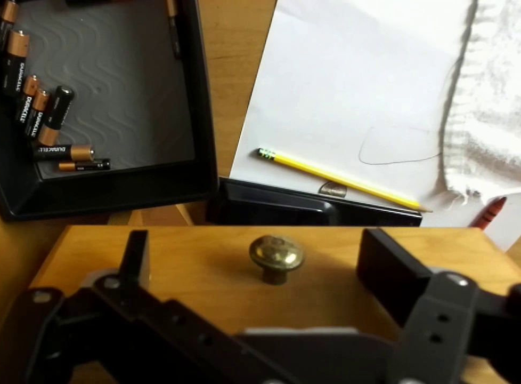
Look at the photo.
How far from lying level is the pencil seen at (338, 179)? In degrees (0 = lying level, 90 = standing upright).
1 deg
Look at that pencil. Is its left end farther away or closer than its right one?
closer
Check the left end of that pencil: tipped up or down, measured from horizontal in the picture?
up
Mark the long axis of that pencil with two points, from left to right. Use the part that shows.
(257, 151) and (431, 211)
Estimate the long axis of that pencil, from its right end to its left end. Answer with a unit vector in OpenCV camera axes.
x=-0.91, y=-0.31, z=-0.29
